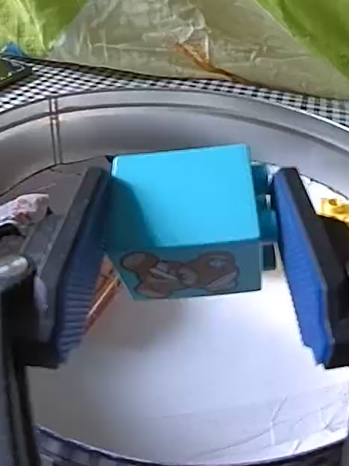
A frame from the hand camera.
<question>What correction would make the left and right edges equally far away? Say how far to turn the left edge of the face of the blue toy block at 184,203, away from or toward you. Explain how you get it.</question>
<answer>Normal (right, down, forward): [-0.14, -0.44, -0.89]
Result: turn it toward me by 8 deg</answer>
